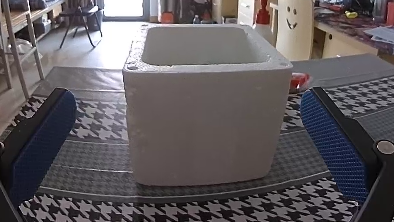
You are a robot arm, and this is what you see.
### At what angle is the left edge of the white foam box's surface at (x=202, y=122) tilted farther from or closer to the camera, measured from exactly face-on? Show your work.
Normal (right, down, forward): x=0.07, y=0.54, z=-0.84
Result: 6° closer to the camera

